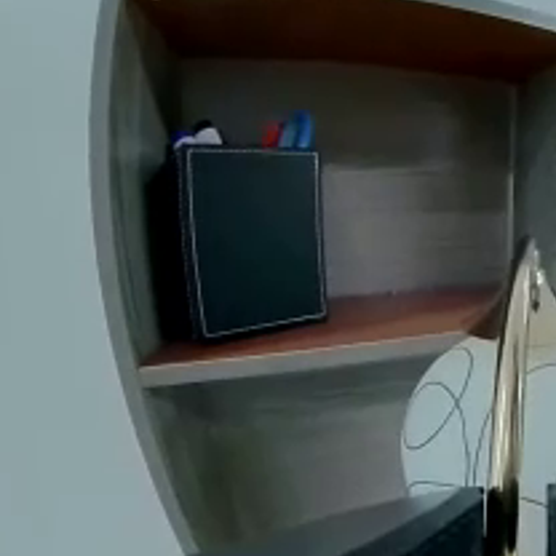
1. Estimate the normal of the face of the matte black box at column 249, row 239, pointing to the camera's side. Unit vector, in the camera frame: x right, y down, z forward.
(0.27, 0.11, -0.96)
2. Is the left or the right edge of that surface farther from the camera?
The right edge.
